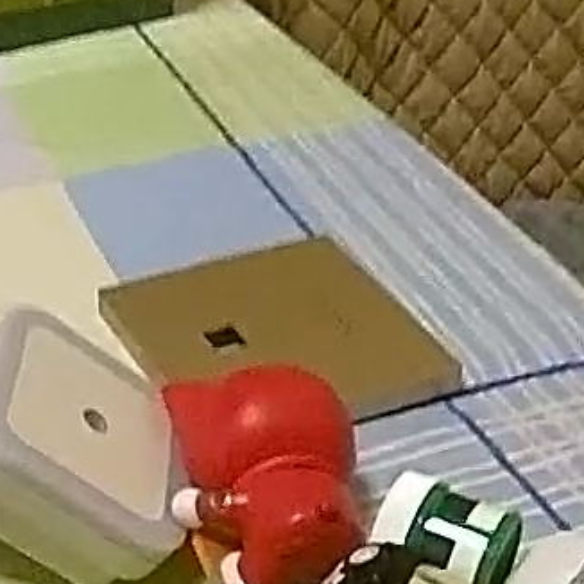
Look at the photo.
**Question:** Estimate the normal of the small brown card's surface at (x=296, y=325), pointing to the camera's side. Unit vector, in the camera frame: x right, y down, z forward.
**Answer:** x=0.07, y=-0.82, z=-0.56

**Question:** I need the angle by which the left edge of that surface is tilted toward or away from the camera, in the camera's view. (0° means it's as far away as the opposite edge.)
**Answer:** 8 degrees toward

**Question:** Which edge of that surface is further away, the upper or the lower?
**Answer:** Upper

